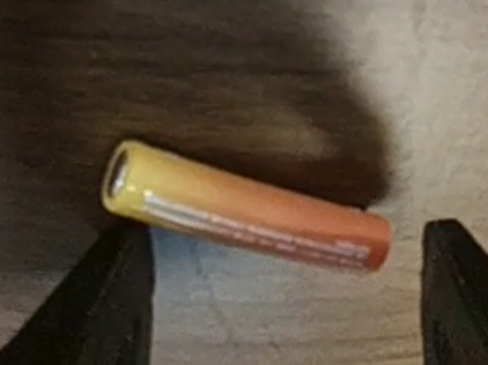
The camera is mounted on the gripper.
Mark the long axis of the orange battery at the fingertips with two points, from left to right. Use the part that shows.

(107, 170) and (388, 250)

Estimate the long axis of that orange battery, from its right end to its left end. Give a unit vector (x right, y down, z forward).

(-0.92, -0.28, -0.28)

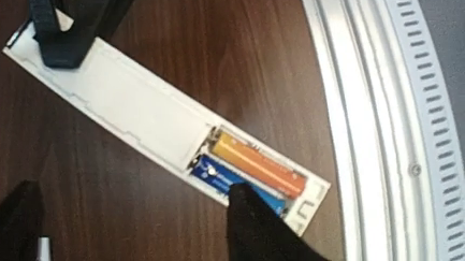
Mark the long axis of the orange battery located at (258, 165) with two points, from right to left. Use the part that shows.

(303, 191) and (214, 139)

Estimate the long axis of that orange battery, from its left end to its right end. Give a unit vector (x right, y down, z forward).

(0.85, 0.51, 0.12)

